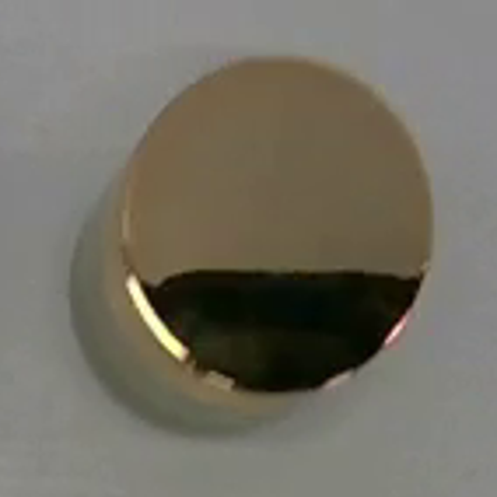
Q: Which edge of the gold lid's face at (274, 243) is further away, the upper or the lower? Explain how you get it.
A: Normal (right, down, forward): (0.30, -0.24, -0.92)
Result: upper
